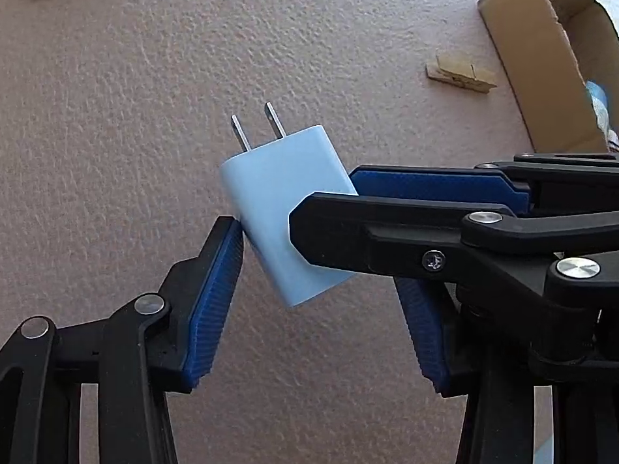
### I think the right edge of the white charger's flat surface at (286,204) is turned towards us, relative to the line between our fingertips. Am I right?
No.

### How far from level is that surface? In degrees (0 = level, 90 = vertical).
20°.

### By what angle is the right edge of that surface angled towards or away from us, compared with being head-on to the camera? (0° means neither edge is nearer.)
Away by 6°.

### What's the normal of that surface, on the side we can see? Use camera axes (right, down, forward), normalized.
x=0.16, y=0.05, z=-0.99

